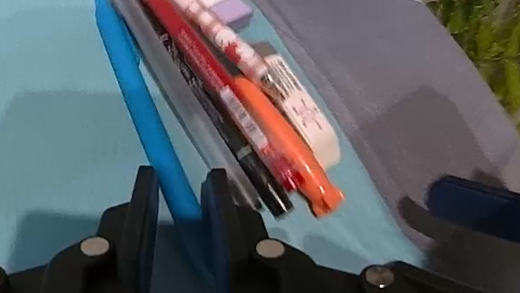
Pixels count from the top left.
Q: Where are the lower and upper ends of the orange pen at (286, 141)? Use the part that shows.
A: (332, 210) and (238, 74)
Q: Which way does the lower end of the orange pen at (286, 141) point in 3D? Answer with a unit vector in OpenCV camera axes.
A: x=0.55, y=0.82, z=-0.16
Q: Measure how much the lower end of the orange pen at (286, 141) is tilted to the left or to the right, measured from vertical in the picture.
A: 34 degrees right.
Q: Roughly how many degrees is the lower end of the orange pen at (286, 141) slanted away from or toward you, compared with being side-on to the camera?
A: 8 degrees toward.
